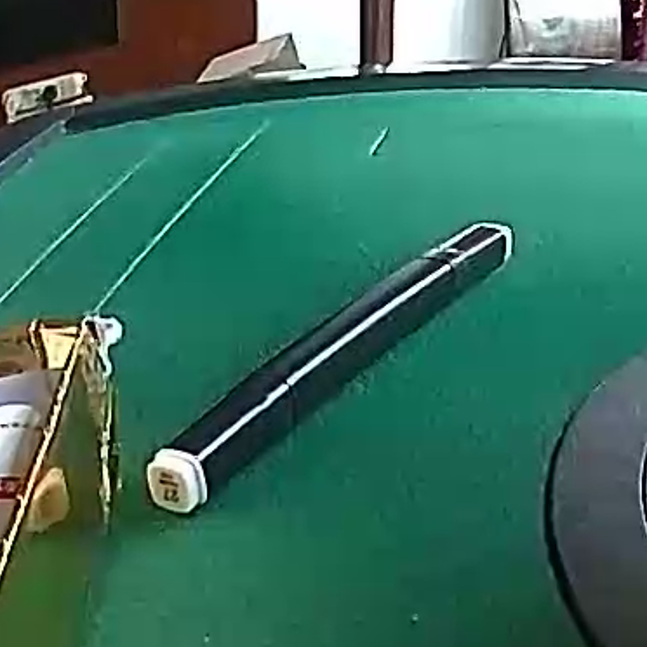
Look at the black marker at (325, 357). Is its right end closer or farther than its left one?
farther
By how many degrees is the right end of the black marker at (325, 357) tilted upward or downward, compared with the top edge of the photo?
38 deg up
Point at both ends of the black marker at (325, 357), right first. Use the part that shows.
(508, 228) and (154, 501)
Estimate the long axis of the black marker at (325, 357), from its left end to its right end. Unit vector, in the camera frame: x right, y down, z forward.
x=0.56, y=-0.40, z=0.73
